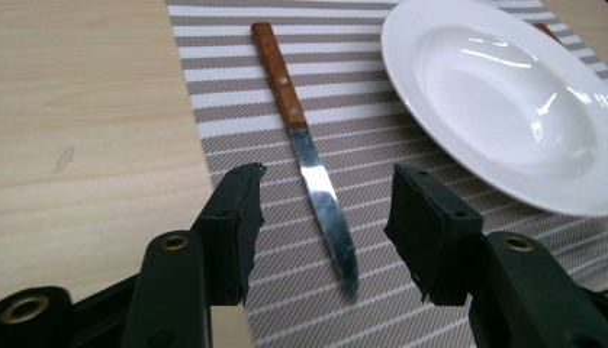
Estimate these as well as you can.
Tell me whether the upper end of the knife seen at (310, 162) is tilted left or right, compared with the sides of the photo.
left
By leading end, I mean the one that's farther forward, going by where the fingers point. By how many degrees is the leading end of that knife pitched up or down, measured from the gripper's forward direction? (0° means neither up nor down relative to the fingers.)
up by 48 degrees
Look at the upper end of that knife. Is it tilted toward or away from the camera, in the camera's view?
away
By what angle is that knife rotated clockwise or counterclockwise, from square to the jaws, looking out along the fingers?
counterclockwise by 23 degrees
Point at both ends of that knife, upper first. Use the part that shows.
(258, 22) and (360, 298)
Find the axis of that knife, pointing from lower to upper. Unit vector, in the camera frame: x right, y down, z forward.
[-0.31, -0.87, 0.39]
